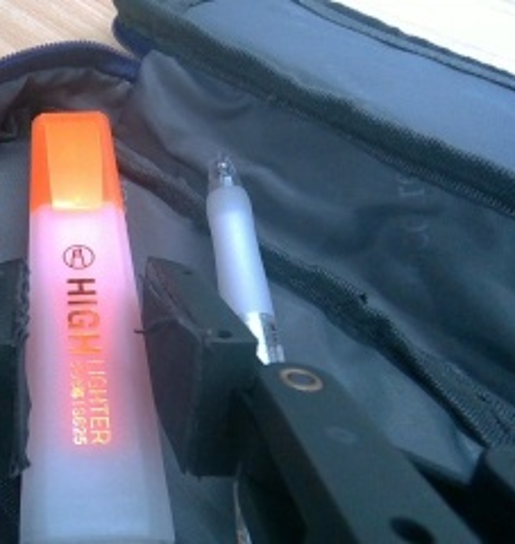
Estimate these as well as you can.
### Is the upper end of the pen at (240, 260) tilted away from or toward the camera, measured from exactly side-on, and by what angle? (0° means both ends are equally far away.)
29 degrees away

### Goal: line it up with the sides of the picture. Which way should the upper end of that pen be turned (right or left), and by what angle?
Turn it 15 degrees right

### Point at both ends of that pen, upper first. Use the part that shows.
(213, 160) and (268, 363)

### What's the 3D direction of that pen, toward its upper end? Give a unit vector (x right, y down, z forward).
[-0.23, -0.87, 0.45]

